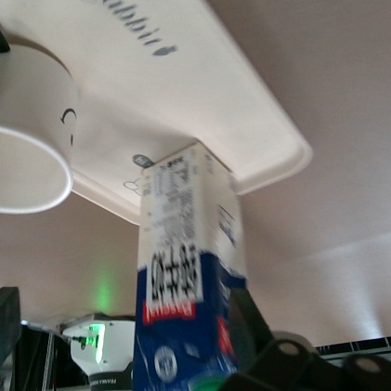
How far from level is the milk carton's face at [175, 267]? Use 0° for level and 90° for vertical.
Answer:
88°
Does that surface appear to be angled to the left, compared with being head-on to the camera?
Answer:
Yes
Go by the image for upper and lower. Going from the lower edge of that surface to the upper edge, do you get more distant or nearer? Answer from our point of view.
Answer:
More distant
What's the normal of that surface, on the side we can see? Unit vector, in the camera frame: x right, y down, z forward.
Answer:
(-0.53, -0.44, -0.72)
